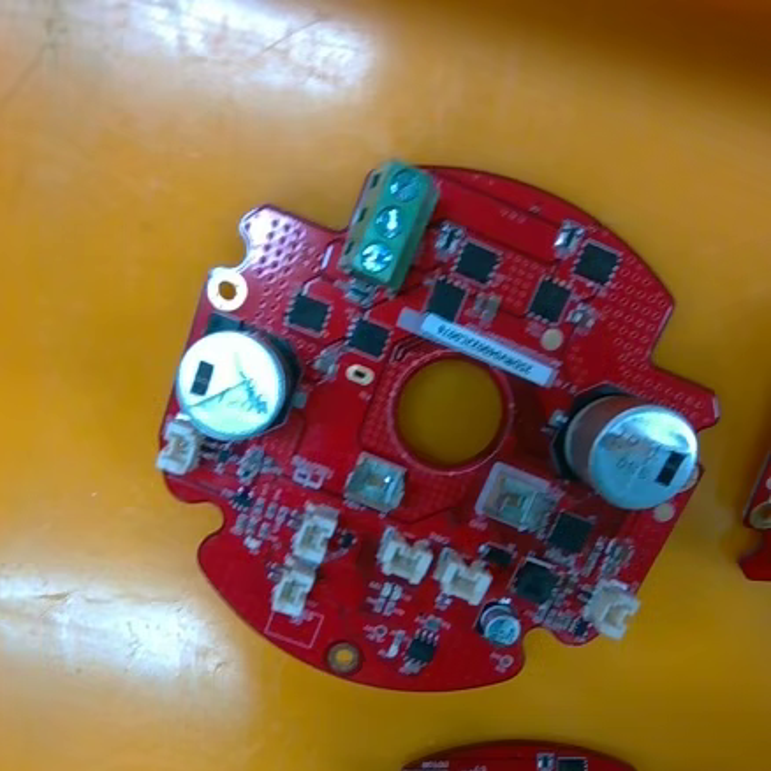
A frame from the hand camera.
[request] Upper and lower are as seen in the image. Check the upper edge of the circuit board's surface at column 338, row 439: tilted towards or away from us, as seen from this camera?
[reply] towards
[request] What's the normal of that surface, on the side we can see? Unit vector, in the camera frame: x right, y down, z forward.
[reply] x=0.05, y=0.09, z=-1.00
